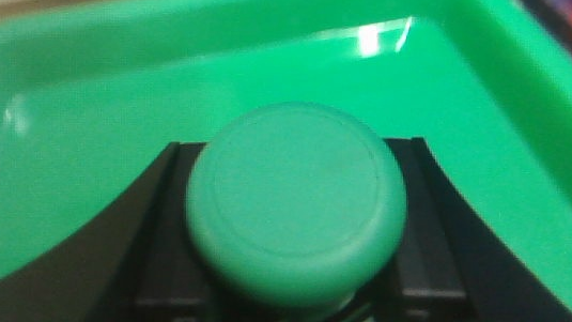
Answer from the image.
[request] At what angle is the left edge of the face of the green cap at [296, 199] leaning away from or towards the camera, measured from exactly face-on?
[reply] away from the camera by 2°
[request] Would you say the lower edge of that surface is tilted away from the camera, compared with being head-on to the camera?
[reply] nope
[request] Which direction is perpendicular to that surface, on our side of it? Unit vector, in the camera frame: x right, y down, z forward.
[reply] (-0.05, -0.60, -0.80)
